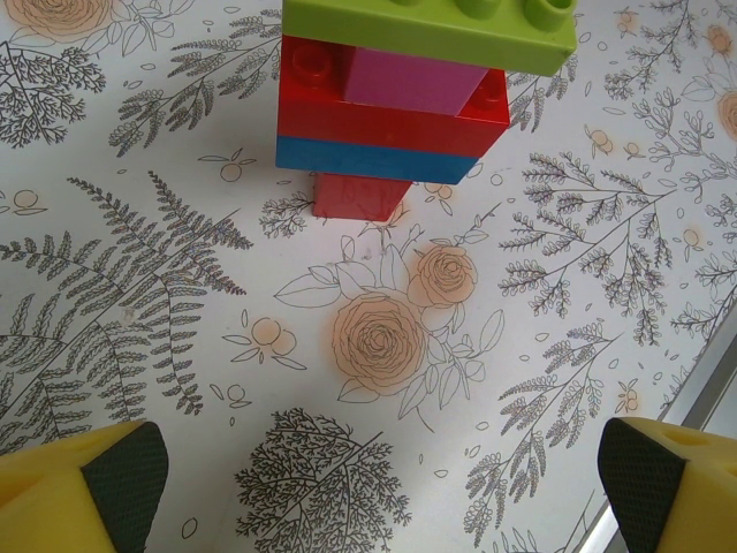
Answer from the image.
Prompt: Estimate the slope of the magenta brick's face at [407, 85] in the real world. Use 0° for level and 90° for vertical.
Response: 89°.

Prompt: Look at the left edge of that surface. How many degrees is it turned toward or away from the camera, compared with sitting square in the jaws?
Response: 1° away.

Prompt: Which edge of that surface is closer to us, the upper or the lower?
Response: Upper.

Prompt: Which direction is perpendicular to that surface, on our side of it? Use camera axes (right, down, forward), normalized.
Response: x=0.00, y=0.96, z=-0.28

